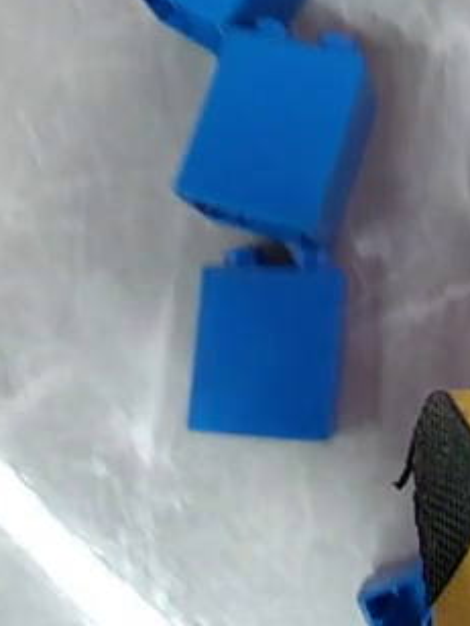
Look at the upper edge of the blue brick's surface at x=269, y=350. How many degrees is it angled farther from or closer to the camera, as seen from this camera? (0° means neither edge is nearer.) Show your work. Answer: Normal (right, down, forward): [-0.24, -0.07, -0.97]
Result: 1° farther.
